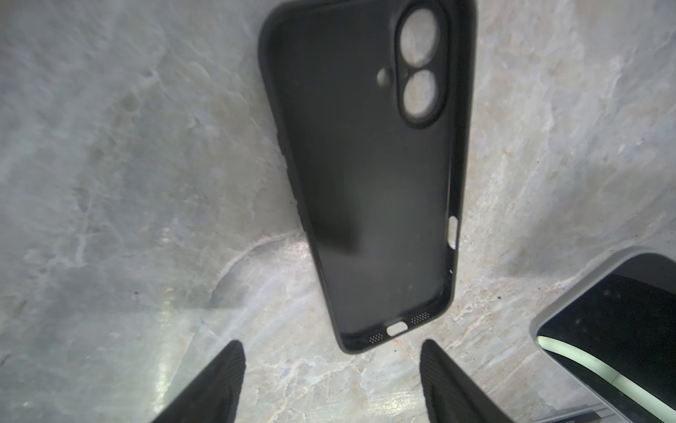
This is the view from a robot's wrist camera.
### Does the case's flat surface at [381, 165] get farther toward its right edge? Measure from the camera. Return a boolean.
True

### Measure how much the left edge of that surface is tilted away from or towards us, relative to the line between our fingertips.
16 deg towards

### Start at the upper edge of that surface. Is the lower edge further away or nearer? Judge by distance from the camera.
Further away

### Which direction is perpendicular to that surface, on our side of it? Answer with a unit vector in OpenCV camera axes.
x=0.31, y=0.38, z=-0.87

